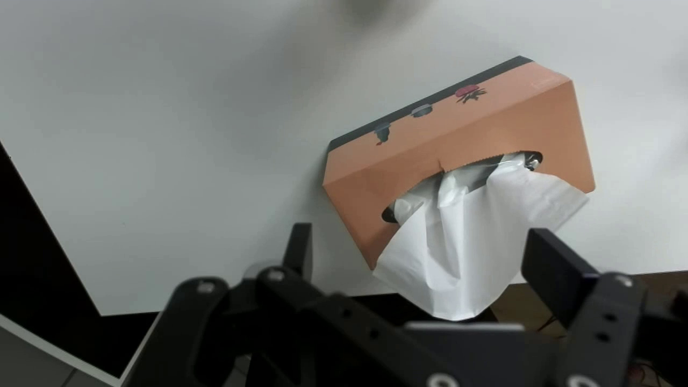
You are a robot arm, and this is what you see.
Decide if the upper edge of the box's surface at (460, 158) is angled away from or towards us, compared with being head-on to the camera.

Towards us.

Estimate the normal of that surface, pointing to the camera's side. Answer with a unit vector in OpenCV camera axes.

x=-0.03, y=0.49, z=-0.87

